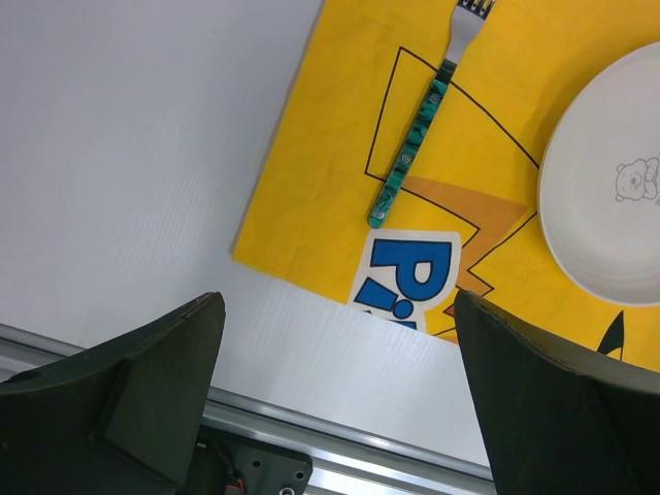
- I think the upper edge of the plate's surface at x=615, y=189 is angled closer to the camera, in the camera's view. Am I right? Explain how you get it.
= Normal (right, down, forward): (0.09, 0.24, -0.97)
Result: yes
